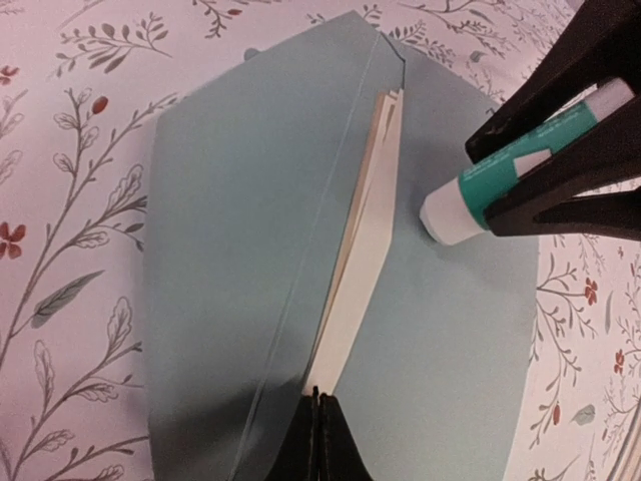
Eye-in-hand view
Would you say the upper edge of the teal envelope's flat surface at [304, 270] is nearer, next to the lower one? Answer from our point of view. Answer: No.
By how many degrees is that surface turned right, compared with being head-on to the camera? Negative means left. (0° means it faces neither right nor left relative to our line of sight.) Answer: 16
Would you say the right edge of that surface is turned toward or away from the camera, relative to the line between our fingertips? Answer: Away from the camera.
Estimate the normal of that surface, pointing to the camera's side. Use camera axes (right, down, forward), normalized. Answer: (0.32, -0.26, -0.91)
